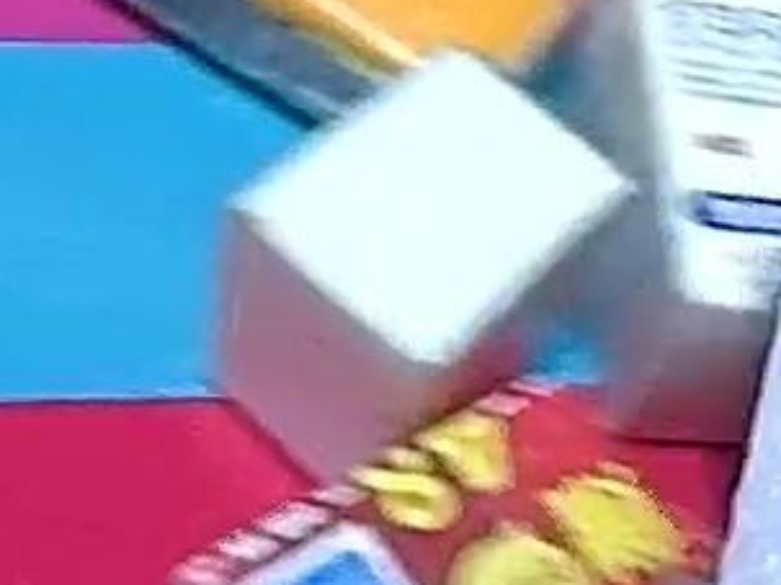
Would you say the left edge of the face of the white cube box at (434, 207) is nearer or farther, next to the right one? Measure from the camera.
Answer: nearer
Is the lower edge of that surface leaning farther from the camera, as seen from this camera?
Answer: no
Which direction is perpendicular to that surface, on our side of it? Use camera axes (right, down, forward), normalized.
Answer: [0.17, -0.53, -0.83]
